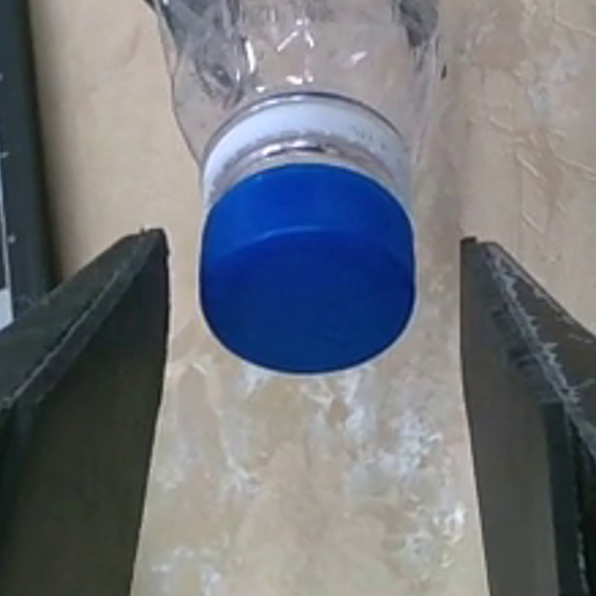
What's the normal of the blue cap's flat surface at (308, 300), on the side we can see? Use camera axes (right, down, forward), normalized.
[-0.04, 0.69, -0.72]

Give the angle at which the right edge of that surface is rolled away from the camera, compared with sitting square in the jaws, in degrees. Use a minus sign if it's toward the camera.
0

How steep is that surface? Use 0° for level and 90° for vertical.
62°.

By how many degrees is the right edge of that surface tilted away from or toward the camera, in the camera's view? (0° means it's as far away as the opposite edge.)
Toward by 3°.

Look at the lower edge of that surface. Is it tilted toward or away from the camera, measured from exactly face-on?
Away.

